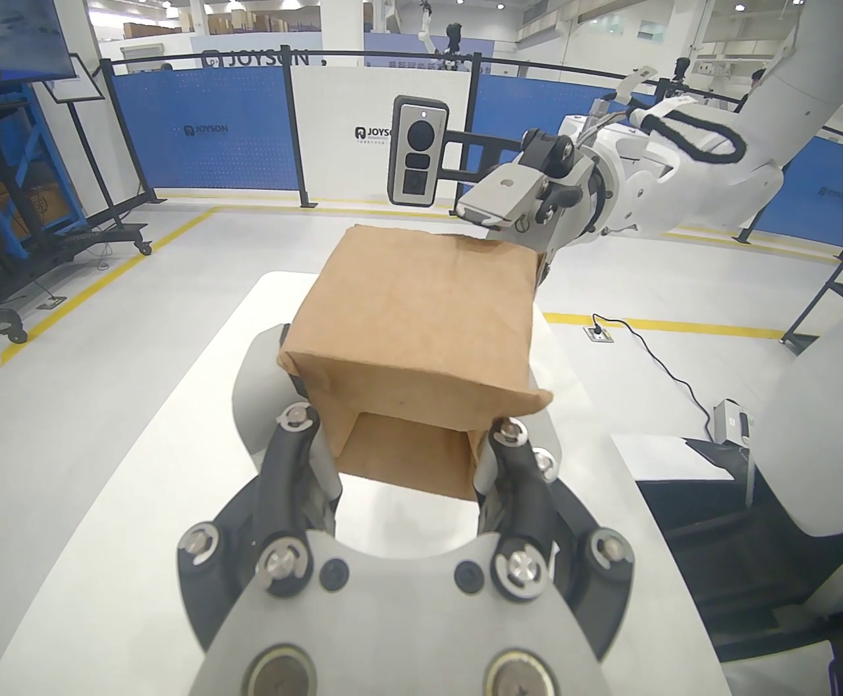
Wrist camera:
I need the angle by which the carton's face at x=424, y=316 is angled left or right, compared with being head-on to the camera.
6 degrees right
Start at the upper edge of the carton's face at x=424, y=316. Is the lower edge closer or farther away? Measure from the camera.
closer
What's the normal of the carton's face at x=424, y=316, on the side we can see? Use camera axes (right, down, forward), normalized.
x=0.07, y=-0.57, z=-0.82
